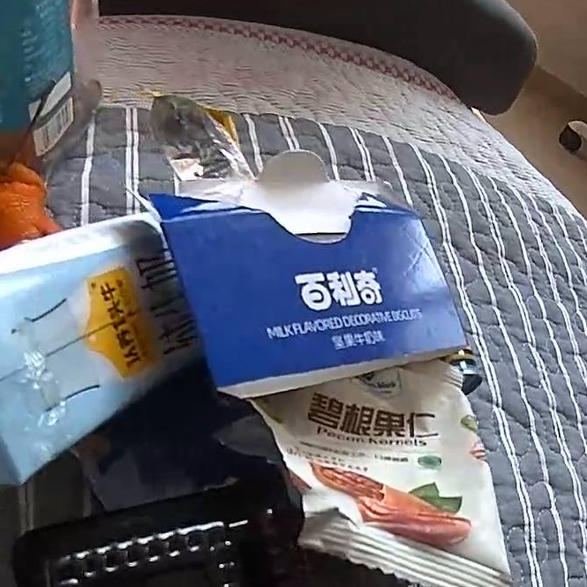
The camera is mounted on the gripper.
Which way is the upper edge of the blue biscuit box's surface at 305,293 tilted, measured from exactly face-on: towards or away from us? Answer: Away.
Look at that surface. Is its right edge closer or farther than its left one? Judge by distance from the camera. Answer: Farther.
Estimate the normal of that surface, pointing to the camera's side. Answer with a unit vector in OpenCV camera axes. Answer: x=0.44, y=-0.41, z=-0.80
